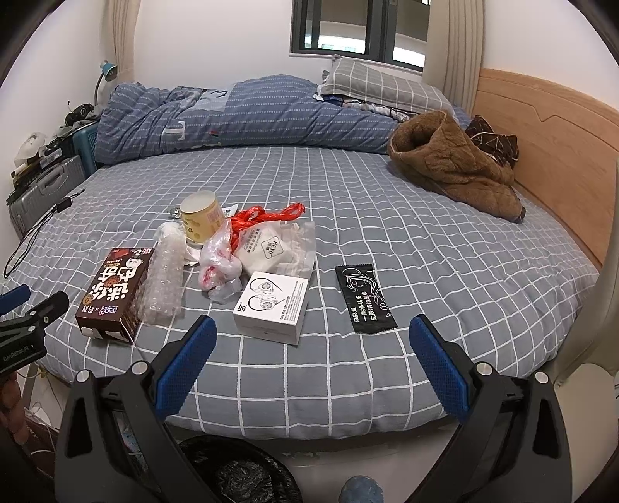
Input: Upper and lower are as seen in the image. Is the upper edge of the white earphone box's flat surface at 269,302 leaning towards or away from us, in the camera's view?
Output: away
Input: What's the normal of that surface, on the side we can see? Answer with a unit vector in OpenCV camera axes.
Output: [0.02, -0.81, -0.58]
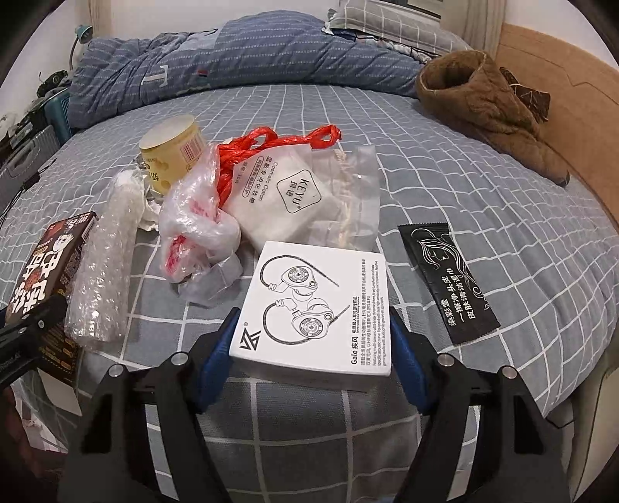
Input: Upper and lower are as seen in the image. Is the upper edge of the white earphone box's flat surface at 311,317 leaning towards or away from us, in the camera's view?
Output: away
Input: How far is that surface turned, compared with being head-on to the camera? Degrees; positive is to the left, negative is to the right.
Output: 0
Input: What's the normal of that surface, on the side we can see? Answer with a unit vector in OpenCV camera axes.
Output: [0.00, -0.68, -0.73]
